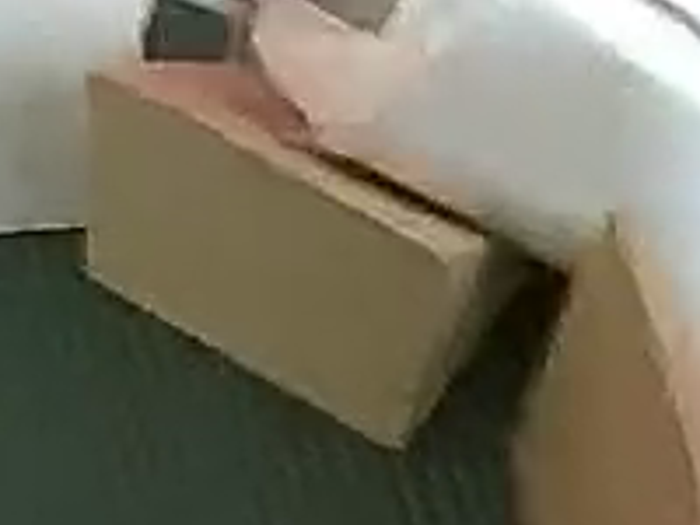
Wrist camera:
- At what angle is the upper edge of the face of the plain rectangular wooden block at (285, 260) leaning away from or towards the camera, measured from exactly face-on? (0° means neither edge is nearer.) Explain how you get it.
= Normal (right, down, forward): [-0.41, 0.51, -0.76]
Result: 35° towards
